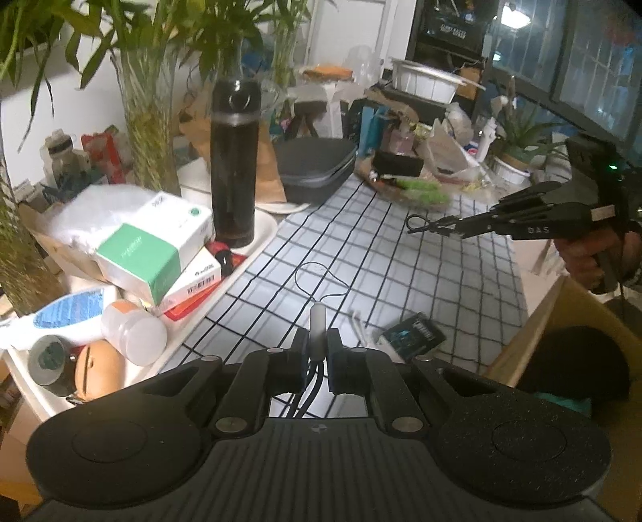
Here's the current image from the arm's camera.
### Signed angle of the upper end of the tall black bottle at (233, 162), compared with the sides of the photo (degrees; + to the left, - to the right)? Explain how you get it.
Ends: upper (239, 78); lower (233, 247)
Result: -2

